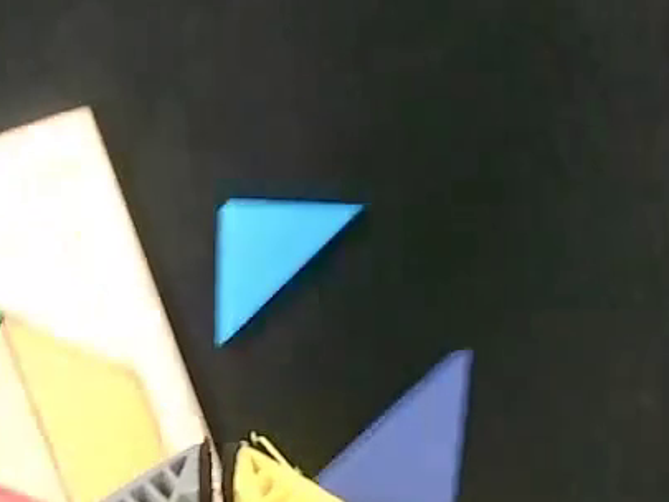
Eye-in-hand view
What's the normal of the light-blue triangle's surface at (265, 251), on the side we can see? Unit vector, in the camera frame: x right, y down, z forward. [0.28, -0.07, -0.96]
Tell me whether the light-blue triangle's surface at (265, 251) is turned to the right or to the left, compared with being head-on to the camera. right
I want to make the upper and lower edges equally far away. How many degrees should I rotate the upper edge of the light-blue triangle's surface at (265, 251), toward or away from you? turn it 4 degrees toward me
